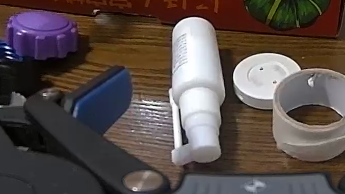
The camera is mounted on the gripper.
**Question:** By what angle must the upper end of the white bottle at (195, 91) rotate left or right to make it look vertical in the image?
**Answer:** turn it 1° right

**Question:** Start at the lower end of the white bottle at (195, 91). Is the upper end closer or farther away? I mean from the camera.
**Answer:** farther away

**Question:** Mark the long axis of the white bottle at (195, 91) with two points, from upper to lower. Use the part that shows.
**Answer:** (195, 17) and (197, 165)

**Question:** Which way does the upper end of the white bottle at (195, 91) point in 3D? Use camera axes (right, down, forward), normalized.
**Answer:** x=0.04, y=-0.83, z=0.55

